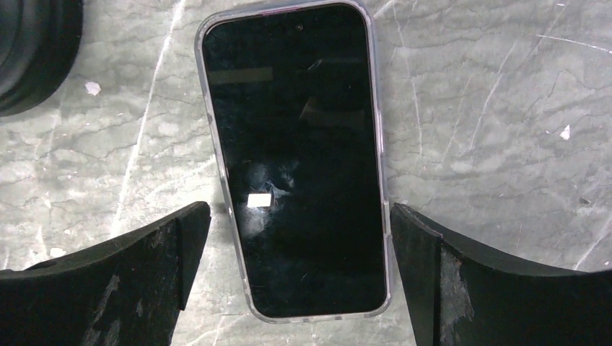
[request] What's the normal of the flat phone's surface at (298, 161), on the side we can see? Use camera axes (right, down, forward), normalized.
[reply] x=-0.08, y=0.26, z=-0.96
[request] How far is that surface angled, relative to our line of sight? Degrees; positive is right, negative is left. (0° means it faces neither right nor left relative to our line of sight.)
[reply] -6
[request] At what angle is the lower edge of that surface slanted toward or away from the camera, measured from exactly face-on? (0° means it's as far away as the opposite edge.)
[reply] away from the camera by 13 degrees
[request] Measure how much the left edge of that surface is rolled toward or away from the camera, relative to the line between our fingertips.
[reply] away from the camera by 3 degrees
